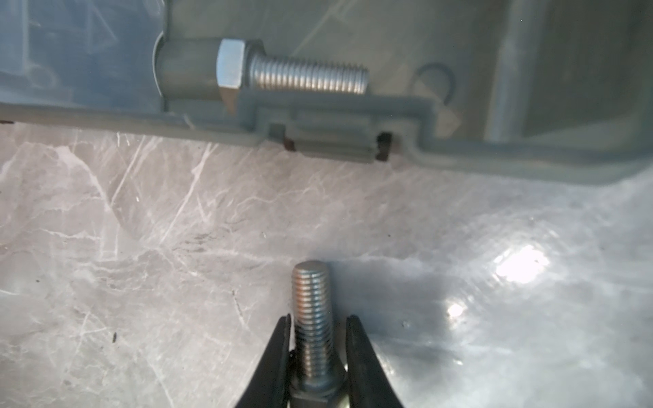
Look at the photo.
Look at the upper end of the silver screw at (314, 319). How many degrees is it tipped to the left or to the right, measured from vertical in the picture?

To the left by 4°

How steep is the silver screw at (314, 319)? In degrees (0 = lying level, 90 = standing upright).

8°

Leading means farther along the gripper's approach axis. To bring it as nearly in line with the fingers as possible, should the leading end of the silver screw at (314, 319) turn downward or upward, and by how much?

Turn it downward by 59°

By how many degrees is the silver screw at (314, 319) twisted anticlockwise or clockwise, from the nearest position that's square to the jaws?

Anticlockwise by 5°

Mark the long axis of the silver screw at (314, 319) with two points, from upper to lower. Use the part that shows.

(309, 261) and (319, 392)

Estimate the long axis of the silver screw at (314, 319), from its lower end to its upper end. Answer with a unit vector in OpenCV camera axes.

(-0.09, -1.00, 0.04)

